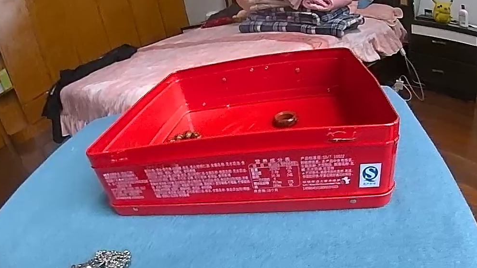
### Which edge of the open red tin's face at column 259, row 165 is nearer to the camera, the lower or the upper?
the upper edge

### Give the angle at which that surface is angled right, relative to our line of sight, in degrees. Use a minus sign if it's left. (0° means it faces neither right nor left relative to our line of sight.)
-8

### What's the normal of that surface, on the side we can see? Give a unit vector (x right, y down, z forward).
[-0.17, 0.47, -0.87]

